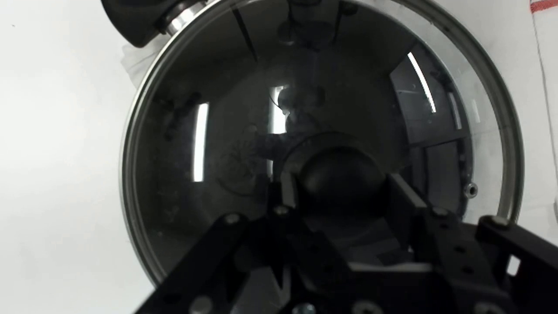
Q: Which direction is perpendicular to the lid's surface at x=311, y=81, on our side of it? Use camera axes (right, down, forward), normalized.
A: [0.02, 0.09, -1.00]
